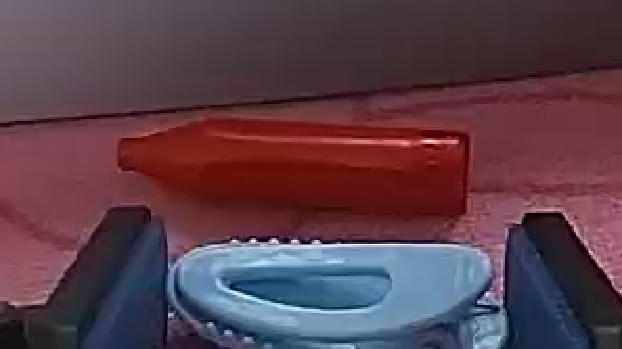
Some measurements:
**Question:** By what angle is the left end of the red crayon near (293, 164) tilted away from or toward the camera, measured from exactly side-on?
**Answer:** away from the camera by 4°

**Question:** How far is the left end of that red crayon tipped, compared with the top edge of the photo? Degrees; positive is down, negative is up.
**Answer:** -5

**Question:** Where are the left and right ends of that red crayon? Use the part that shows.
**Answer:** (118, 146) and (468, 179)

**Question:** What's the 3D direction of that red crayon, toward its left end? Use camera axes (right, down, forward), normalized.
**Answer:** x=-0.99, y=-0.09, z=0.06

